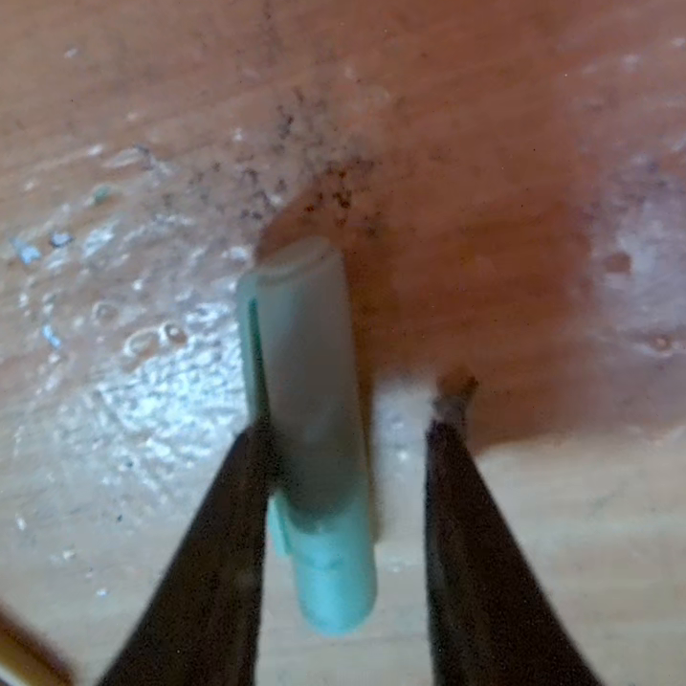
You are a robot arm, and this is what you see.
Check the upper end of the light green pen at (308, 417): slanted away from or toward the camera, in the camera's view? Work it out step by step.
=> Ends: upper (278, 244); lower (346, 632)
Axis, lower to upper (right, down, forward): [-0.15, -0.84, -0.52]
Result: Toward the camera
